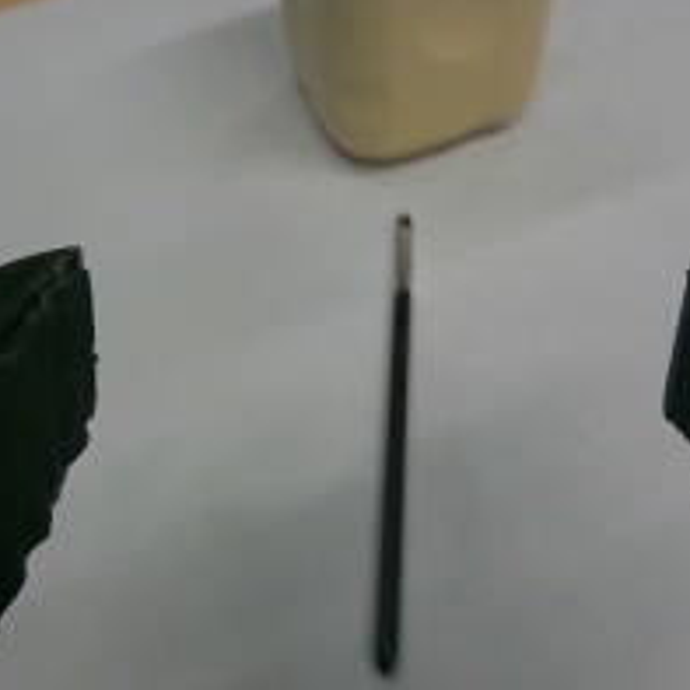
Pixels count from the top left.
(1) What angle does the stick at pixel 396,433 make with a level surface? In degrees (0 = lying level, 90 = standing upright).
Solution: 1 degree.
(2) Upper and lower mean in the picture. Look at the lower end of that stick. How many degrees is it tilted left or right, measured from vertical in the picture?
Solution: Left by 2 degrees.
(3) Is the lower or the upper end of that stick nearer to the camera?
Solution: Lower.
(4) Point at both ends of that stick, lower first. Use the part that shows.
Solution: 385,677 and 405,215
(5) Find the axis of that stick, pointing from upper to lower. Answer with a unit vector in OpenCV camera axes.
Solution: (-0.08, 0.86, -0.51)
